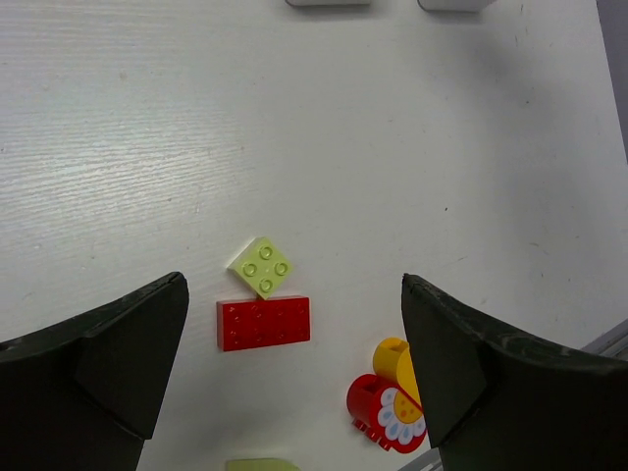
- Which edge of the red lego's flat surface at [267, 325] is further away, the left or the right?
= The right edge
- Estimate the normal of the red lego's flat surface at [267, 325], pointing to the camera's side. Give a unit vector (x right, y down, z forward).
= x=0.44, y=-0.06, z=-0.90
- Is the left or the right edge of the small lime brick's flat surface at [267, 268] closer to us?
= The left edge
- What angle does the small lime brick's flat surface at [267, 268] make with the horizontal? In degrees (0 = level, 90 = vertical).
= 0 deg
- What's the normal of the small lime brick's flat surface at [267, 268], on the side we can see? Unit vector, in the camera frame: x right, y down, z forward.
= x=0.45, y=-0.06, z=-0.89
